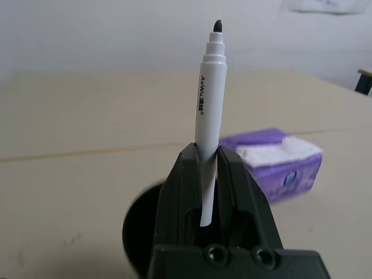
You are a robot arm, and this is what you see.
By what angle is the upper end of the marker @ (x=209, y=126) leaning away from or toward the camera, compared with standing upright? Away by 15°.
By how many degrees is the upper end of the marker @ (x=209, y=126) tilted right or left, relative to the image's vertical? Right by 3°.
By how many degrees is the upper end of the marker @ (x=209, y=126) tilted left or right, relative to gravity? Left by 3°.
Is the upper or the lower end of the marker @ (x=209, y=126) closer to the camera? Upper.
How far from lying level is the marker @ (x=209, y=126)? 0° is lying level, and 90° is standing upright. 75°.
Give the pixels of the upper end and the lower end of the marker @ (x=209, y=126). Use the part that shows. (x=215, y=19) and (x=204, y=226)
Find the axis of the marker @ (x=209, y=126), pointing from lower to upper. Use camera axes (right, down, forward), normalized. (0.02, -0.96, -0.28)
